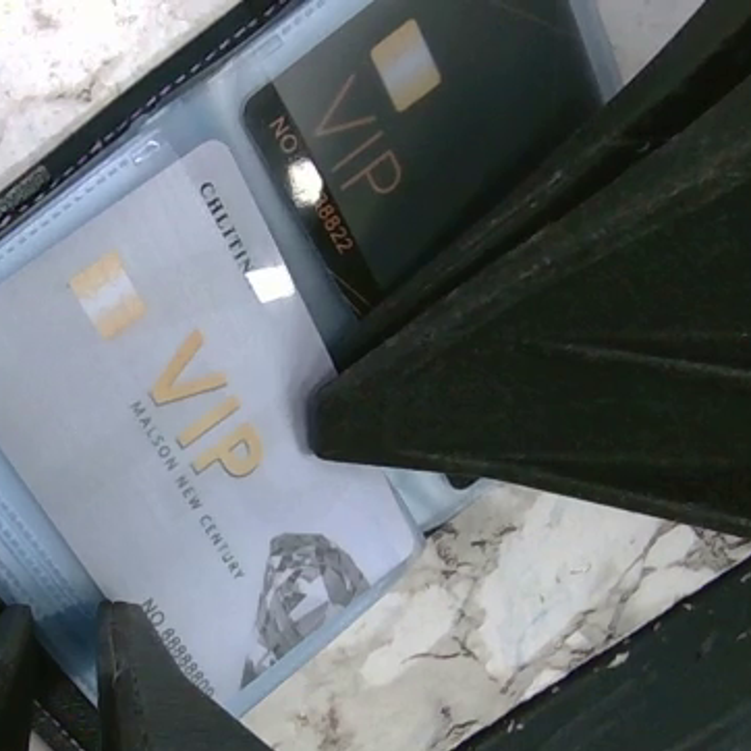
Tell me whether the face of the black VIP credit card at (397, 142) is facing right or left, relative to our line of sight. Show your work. Normal (right, down, forward): x=0.61, y=0.14, z=-0.78
Result: Right
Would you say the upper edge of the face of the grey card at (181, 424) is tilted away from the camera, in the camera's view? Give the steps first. Normal (right, down, forward): x=0.62, y=0.12, z=-0.77
Result: No
